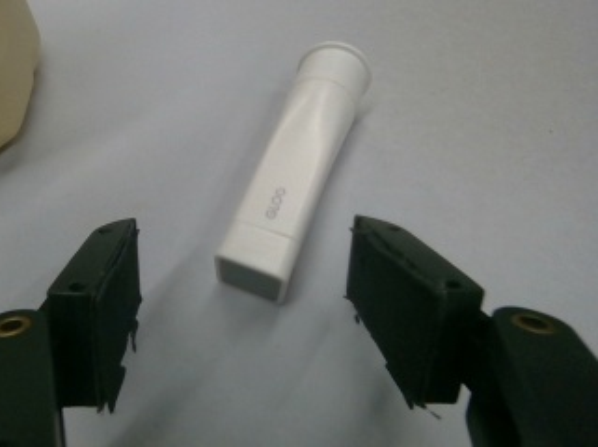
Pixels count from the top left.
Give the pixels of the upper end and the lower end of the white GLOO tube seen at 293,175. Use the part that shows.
348,45 and 244,290
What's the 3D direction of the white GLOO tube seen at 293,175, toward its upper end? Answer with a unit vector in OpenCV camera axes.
(0.30, -0.80, 0.52)
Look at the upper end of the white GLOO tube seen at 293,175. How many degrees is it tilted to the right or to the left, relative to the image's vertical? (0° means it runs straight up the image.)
23 degrees right
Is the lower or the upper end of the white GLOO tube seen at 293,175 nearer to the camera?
lower
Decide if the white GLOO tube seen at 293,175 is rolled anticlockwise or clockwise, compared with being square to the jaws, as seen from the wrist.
clockwise
